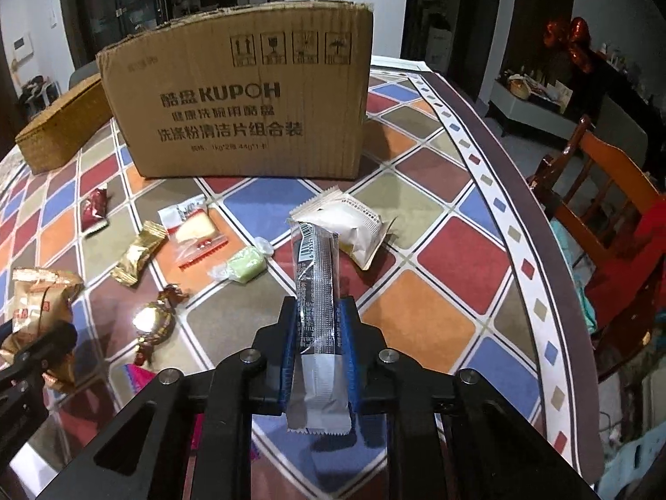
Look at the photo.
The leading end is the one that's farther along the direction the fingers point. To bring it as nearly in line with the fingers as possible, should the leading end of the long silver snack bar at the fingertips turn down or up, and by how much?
Turn it 35° down
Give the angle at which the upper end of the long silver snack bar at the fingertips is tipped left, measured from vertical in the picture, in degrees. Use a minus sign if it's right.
2
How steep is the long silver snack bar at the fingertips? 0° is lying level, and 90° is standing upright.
1°
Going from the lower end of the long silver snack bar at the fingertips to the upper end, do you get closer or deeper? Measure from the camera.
Deeper
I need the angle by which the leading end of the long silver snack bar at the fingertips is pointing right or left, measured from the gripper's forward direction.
2° left
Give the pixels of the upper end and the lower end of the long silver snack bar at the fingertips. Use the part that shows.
<313, 219> and <321, 435>
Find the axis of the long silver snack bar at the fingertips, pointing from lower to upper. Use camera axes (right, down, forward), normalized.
(-0.07, -0.81, 0.59)
